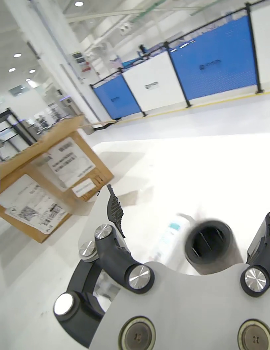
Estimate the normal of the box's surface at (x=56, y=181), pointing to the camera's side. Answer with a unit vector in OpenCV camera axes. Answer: [0.56, 0.09, -0.82]
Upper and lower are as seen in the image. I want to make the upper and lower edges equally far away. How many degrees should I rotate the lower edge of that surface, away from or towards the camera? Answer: turn it 7 deg towards the camera
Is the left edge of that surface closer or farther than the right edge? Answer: closer
